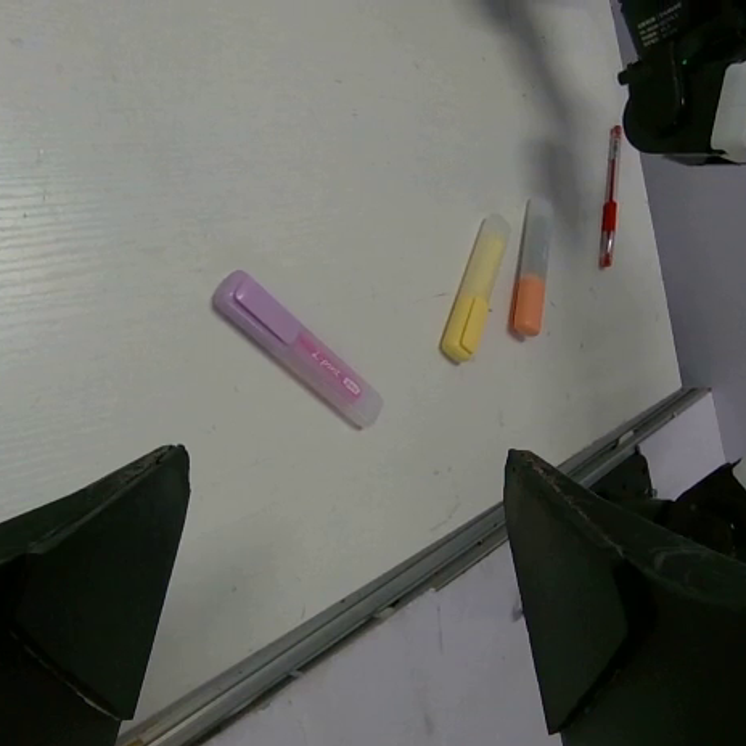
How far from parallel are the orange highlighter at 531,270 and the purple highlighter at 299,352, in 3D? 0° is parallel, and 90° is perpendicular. 77 degrees.
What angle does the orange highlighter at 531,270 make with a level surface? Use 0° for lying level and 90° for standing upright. 4 degrees.
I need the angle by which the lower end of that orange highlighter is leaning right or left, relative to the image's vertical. 6 degrees left.
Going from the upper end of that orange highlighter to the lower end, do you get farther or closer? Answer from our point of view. Closer.
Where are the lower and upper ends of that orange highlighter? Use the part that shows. 524,337 and 538,200
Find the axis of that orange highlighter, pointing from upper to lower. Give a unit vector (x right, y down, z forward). (-0.18, 0.92, -0.36)
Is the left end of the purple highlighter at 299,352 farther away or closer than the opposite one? Closer.
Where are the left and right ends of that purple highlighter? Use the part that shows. 220,284 and 376,417
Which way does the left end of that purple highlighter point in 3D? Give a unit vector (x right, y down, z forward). (-0.63, -0.57, -0.52)
